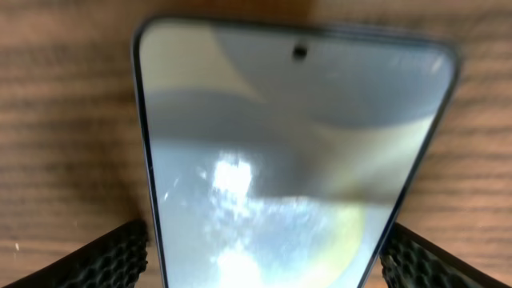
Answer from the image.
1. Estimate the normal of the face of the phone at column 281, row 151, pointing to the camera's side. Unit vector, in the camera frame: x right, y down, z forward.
[-0.01, 0.47, -0.88]
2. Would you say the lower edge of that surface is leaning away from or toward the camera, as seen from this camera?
away from the camera
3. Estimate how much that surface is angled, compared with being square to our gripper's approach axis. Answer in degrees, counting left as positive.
0
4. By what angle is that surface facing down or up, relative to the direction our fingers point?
2° down
